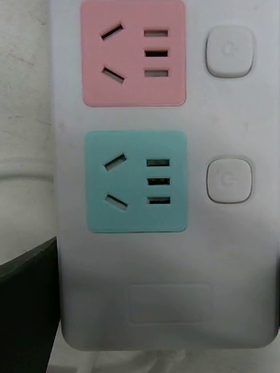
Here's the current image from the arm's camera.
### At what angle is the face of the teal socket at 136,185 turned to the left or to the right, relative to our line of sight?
7° left

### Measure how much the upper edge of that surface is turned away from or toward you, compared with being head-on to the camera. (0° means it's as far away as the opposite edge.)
4° toward

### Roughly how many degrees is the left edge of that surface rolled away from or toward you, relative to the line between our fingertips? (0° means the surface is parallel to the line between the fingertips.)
1° toward

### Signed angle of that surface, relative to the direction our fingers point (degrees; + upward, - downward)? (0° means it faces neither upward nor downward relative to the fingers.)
44

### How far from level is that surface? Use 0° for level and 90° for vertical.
2°

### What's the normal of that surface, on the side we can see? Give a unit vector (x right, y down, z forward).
x=-0.11, y=0.06, z=-0.99

